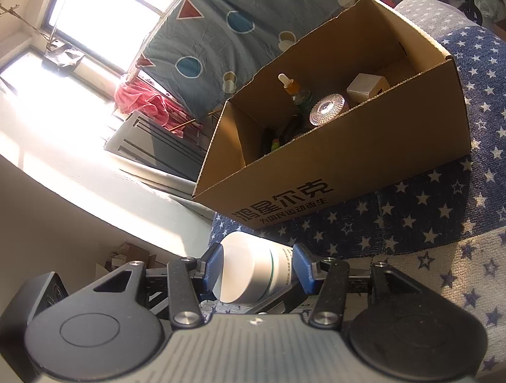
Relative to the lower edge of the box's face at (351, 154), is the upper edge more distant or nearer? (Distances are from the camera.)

Nearer.

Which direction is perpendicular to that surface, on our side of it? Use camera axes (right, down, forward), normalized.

[-0.12, 0.85, -0.51]

